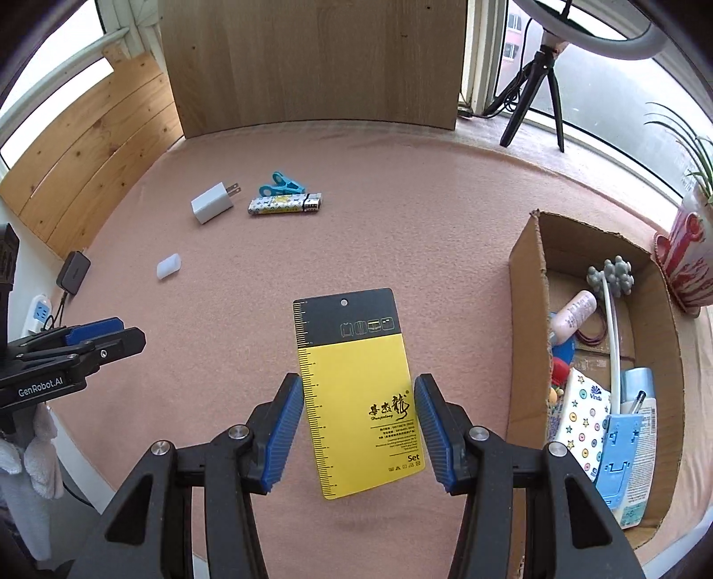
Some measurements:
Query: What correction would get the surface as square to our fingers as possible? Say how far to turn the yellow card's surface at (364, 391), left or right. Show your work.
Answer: Normal (right, down, forward): x=0.09, y=-0.34, z=-0.94
Fingers: x=0.00, y=-0.19, z=0.98
Result: Turn it 6° left.
